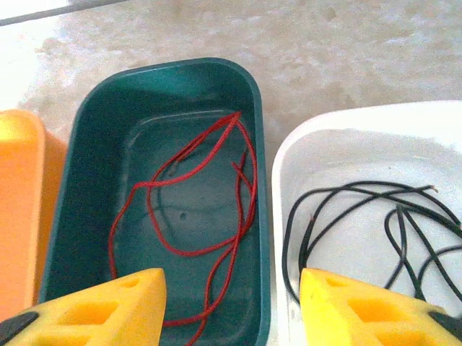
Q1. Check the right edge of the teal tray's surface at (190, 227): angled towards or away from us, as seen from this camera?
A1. towards us

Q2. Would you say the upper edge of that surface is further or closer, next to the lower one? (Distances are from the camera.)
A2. further

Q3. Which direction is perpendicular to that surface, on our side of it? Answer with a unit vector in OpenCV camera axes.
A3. x=-0.20, y=-0.31, z=-0.93

